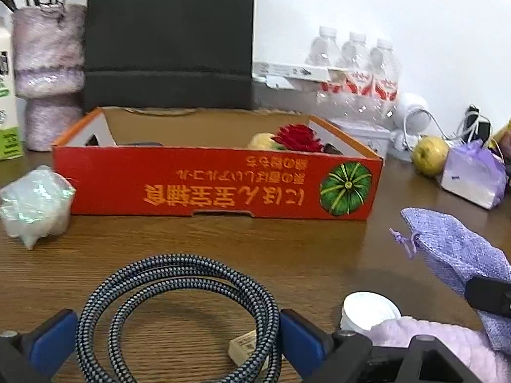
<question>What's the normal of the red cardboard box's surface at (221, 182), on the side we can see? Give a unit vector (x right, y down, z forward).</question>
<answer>[0.19, 0.42, -0.89]</answer>
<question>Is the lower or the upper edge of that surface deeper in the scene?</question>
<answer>the lower edge</answer>
